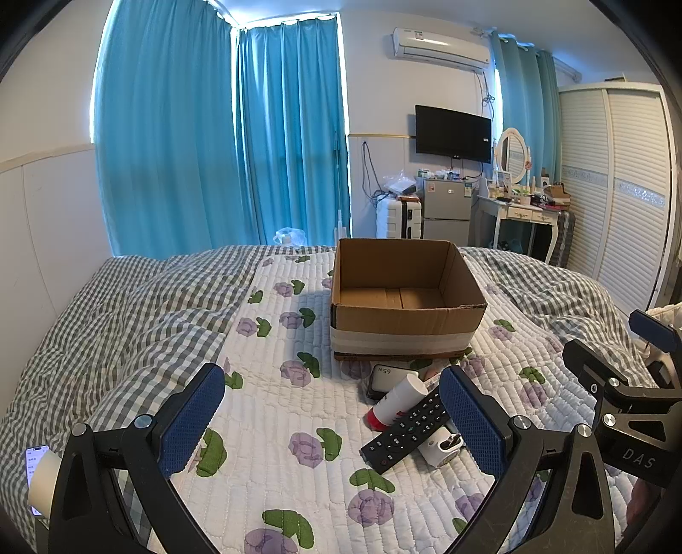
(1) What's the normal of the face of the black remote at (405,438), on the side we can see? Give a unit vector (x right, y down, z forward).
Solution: x=-0.32, y=-0.73, z=-0.60
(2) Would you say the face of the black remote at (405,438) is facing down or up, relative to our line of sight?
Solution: Up.
